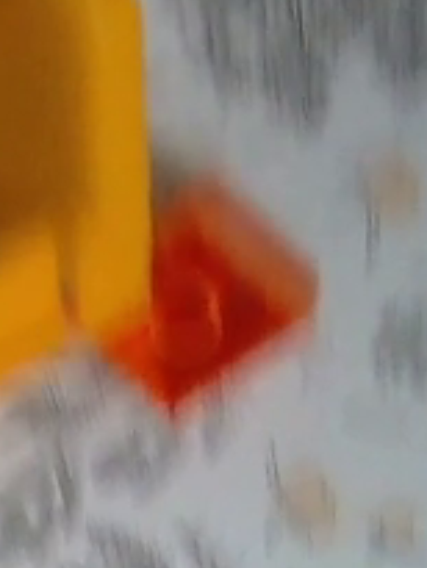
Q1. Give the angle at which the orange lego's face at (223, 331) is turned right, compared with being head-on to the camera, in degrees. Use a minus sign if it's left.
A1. -6

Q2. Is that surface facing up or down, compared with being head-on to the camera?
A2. down

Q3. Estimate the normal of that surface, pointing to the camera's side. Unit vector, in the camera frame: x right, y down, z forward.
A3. [-0.10, 0.35, -0.93]

